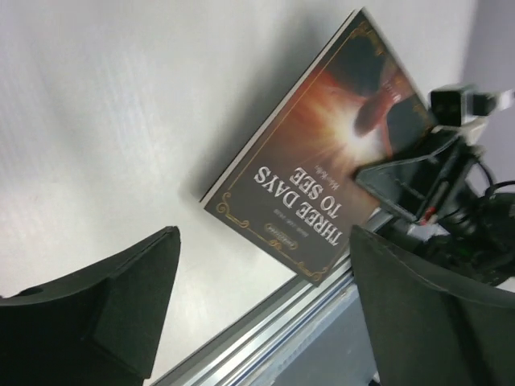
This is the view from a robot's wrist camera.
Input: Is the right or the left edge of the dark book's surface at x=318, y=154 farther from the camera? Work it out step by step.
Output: Normal (right, down, forward): [0.40, 0.26, -0.88]
Result: Right.
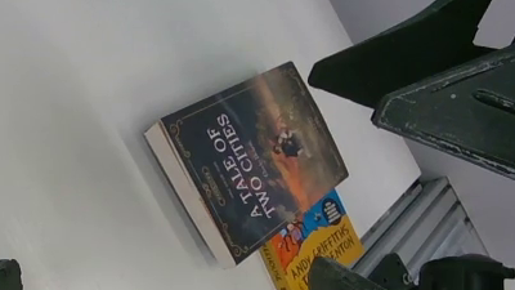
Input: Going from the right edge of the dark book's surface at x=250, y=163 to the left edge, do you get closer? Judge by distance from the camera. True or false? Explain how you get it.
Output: Normal (right, down, forward): [0.68, -0.31, -0.67]
Result: True.
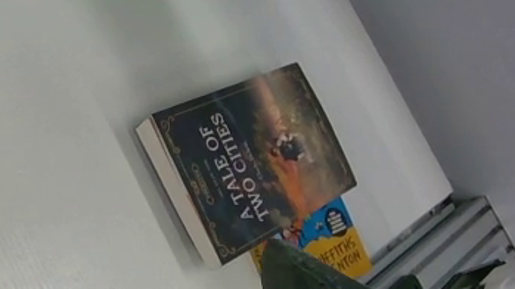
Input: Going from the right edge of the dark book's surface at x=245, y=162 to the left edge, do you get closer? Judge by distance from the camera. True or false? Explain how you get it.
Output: Normal (right, down, forward): [0.65, -0.31, -0.69]
Result: True.
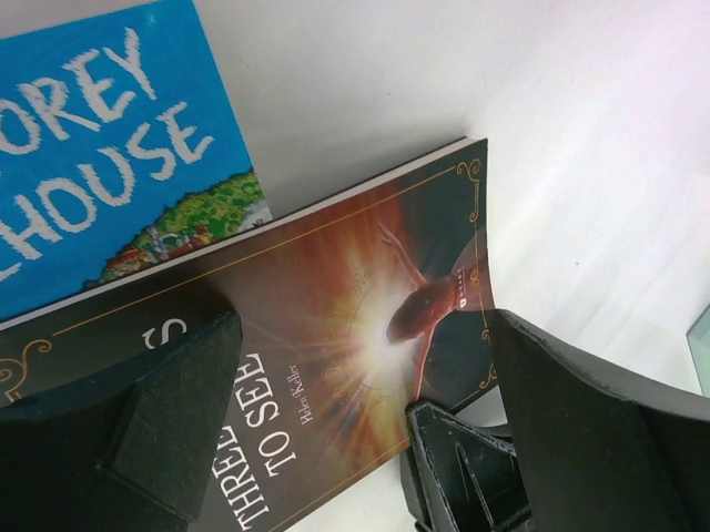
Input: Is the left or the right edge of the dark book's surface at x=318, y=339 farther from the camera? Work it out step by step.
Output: Normal (right, down, forward): [0.54, 0.34, -0.77]
Result: Right.
